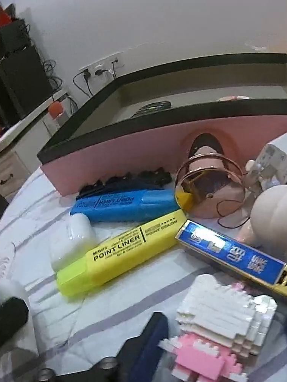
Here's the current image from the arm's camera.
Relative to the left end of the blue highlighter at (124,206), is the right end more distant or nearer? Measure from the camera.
nearer

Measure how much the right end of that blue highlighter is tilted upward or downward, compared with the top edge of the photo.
5 degrees upward

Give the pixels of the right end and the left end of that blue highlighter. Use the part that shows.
(180,203) and (70,212)

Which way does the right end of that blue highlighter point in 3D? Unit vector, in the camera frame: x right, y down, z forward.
x=0.89, y=-0.06, z=-0.46

